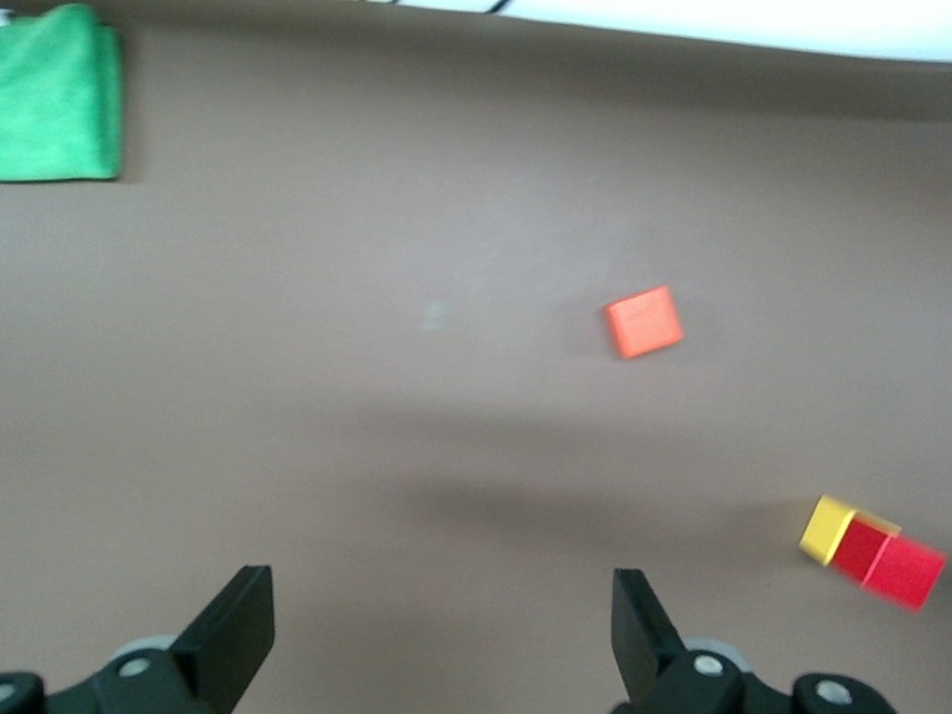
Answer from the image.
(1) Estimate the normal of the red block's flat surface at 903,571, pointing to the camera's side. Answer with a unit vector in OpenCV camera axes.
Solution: [-0.26, 0.05, -0.96]
